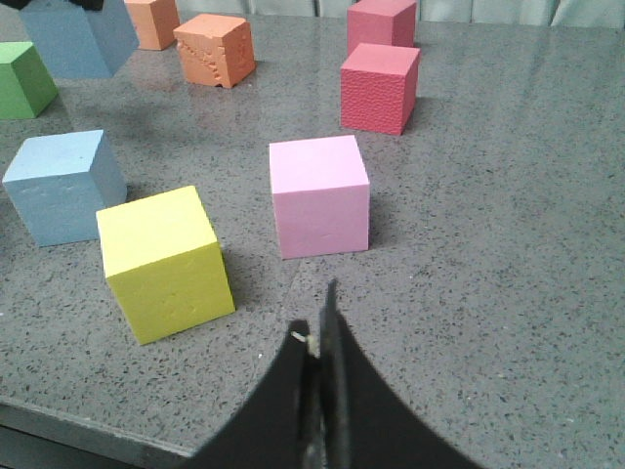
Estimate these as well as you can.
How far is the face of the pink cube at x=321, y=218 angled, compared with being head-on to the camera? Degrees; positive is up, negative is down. -41
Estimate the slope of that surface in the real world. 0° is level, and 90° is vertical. 89 degrees
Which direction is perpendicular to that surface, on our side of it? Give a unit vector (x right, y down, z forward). [0.11, 0.68, -0.73]
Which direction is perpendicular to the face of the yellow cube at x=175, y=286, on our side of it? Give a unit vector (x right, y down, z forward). [0.39, 0.59, -0.70]
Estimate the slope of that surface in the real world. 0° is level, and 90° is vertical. 89 degrees
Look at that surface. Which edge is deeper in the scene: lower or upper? The lower edge
